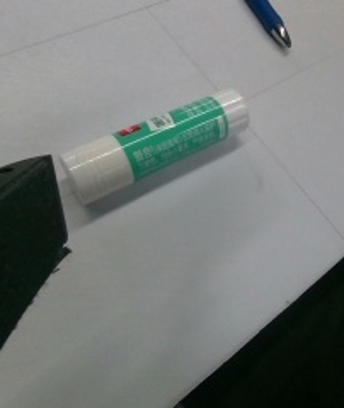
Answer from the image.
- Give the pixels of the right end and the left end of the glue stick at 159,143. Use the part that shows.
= 244,104 and 70,183
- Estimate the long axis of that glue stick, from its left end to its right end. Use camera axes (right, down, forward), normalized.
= (0.85, -0.46, 0.26)
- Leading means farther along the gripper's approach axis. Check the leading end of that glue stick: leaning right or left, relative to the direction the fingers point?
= Right.
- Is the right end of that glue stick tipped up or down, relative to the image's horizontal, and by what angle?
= Up by 25°.
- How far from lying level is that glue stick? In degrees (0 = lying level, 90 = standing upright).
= 2°.
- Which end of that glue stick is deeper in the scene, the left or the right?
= Right.
